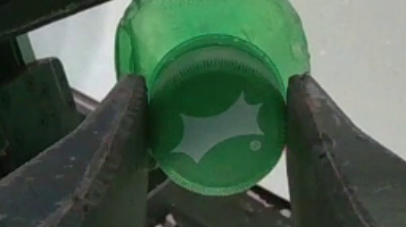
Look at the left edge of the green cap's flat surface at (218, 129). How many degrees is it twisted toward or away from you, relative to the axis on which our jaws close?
1 degree toward
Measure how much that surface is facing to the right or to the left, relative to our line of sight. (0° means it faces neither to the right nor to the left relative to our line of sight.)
0 degrees
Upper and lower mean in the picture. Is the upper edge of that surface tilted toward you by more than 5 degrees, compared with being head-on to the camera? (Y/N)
Y
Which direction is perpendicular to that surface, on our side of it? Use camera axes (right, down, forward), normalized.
x=-0.02, y=0.37, z=-0.93
